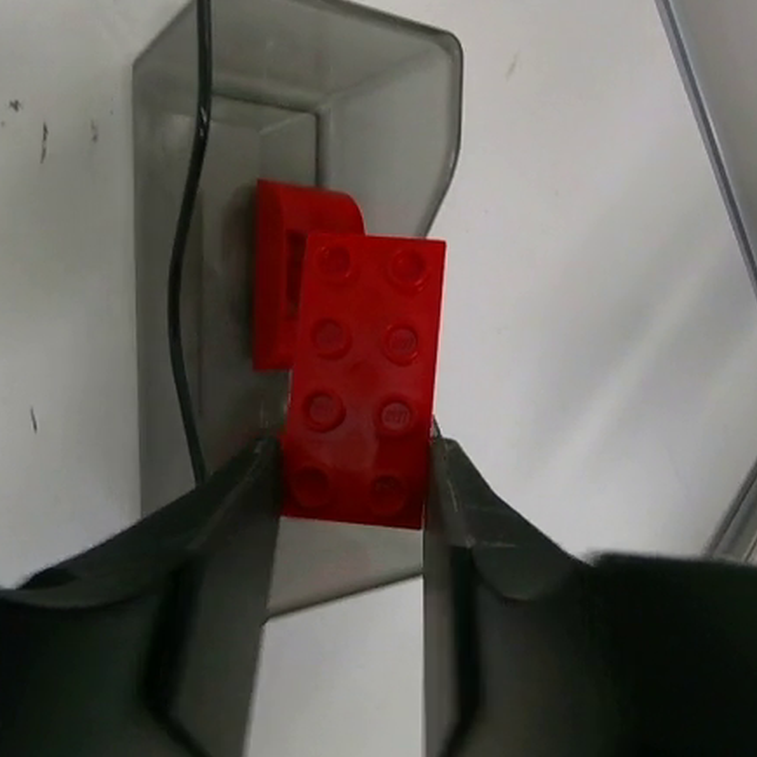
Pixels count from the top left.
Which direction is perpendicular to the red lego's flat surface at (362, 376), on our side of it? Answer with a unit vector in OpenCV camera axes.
x=-0.06, y=-0.16, z=-0.98
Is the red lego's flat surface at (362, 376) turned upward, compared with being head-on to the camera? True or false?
true
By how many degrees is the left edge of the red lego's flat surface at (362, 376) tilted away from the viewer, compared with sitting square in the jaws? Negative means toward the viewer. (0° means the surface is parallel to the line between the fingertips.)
5
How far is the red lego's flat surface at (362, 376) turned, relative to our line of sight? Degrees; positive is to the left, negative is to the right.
5
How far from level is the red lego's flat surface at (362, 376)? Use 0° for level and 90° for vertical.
43 degrees
